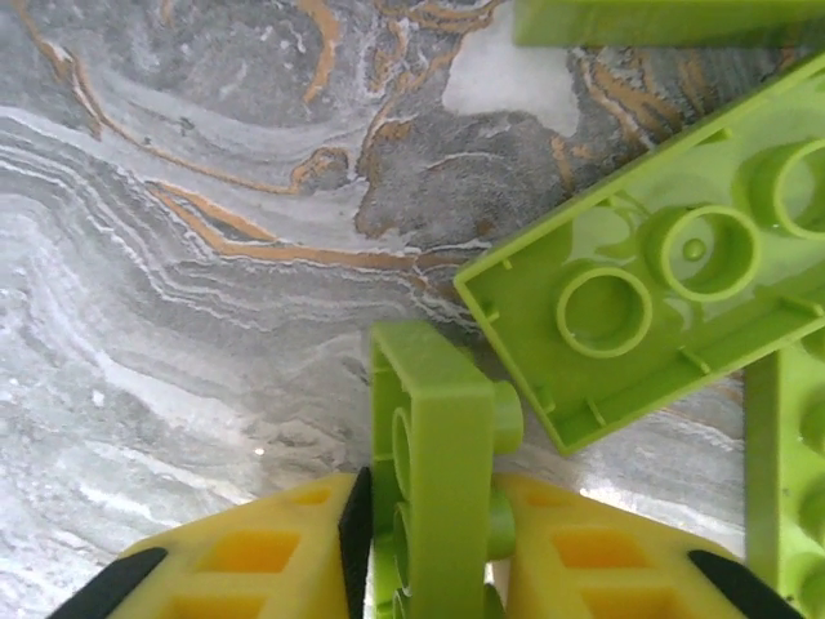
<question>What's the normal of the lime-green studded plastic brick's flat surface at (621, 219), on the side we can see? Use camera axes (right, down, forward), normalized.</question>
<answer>[-0.04, 0.24, -0.97]</answer>
